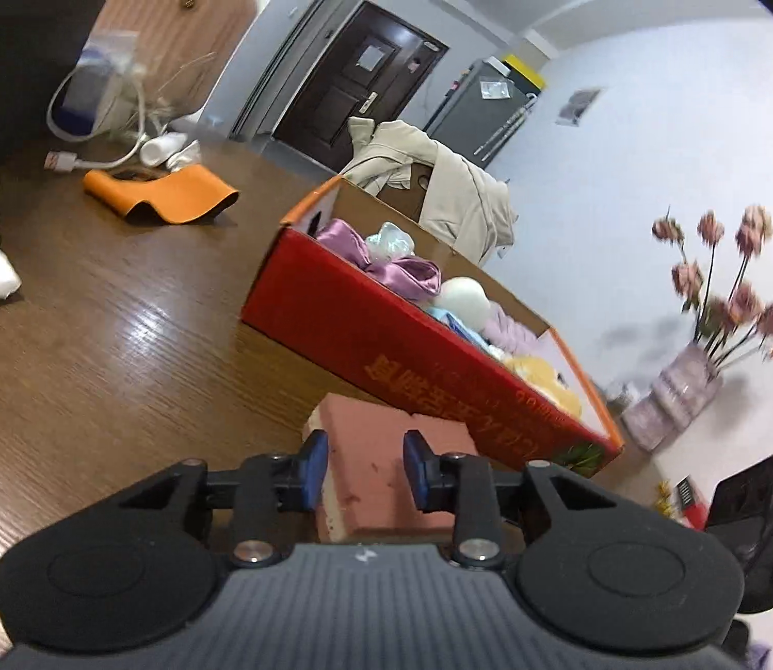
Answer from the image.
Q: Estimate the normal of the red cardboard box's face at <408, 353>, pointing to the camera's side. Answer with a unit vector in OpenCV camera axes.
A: [-0.05, 0.52, -0.85]
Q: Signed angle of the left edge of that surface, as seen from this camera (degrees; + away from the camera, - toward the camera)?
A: 0
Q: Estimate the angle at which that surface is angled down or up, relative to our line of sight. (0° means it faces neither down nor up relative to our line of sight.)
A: 34 degrees down
